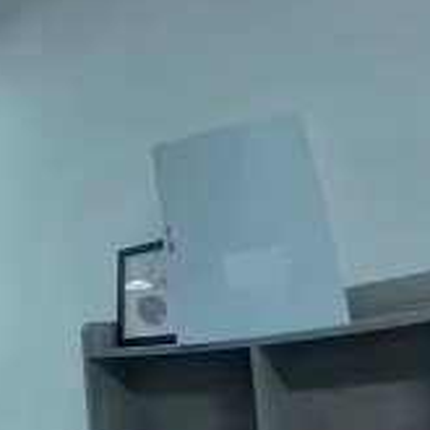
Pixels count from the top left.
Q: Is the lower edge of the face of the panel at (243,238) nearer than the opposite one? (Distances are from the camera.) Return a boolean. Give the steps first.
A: Normal (right, down, forward): x=-0.09, y=-0.26, z=-0.96
Result: True
